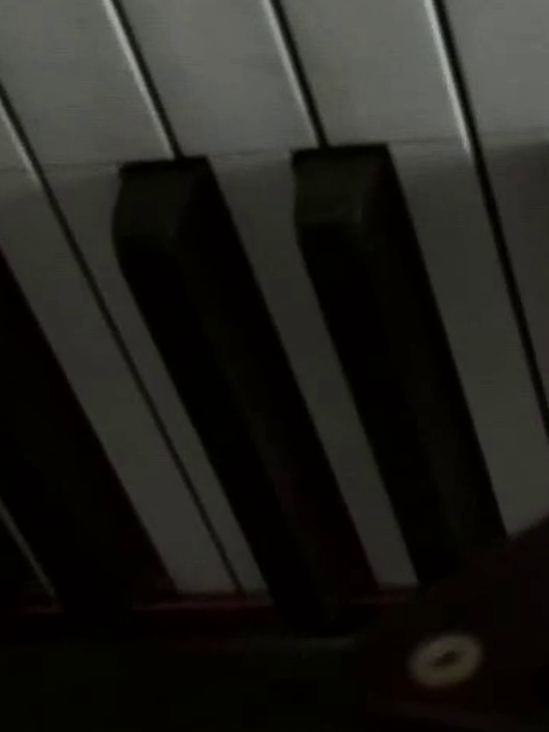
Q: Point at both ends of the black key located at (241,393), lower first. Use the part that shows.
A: (337,625) and (145,161)
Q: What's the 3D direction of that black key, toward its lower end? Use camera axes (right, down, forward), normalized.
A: [0.31, 0.80, 0.52]
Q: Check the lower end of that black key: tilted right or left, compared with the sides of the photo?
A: Right
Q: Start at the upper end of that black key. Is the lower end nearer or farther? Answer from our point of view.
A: Farther
